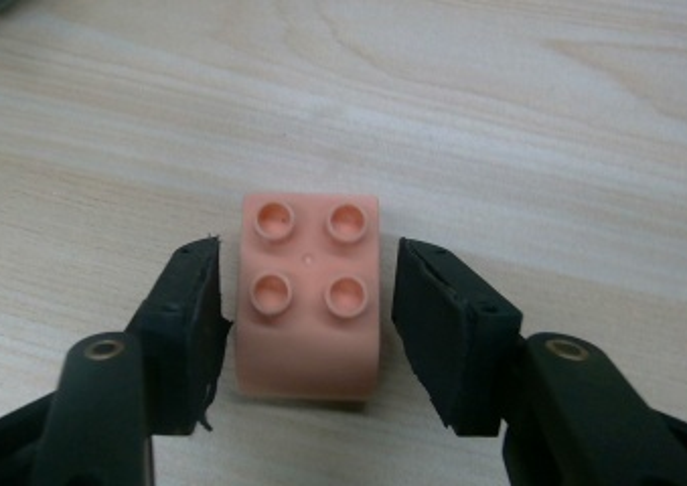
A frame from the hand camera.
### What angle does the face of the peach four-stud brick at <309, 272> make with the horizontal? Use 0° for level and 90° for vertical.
1°

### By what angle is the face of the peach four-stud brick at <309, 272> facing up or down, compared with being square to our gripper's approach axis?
Up by 30°

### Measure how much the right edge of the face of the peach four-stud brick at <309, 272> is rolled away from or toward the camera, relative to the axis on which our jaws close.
Toward the camera by 3°

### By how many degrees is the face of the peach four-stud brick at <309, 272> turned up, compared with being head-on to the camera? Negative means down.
8

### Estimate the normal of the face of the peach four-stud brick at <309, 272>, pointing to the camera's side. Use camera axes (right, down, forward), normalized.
[0.11, -0.21, -0.97]

